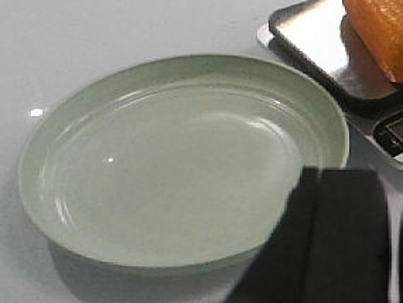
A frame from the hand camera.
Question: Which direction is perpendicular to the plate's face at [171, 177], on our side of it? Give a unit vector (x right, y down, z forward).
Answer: [-0.08, -0.75, -0.66]

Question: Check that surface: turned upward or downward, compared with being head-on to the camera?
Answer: up

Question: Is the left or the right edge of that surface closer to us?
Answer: right

